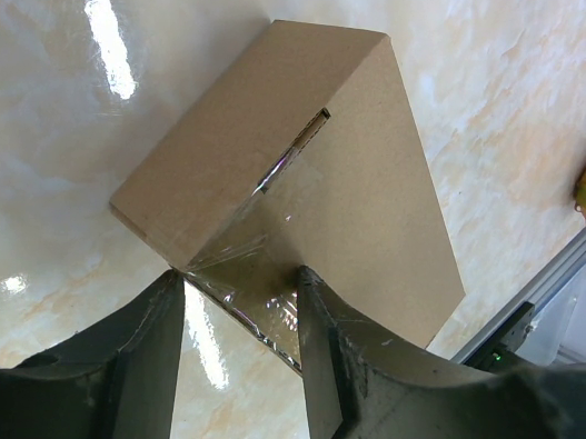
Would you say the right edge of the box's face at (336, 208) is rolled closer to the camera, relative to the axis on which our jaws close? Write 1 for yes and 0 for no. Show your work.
Normal (right, down, forward): (0.67, 0.37, -0.64)
Line between the fingertips: (0.99, 0.00, 0.11)
Result: 0
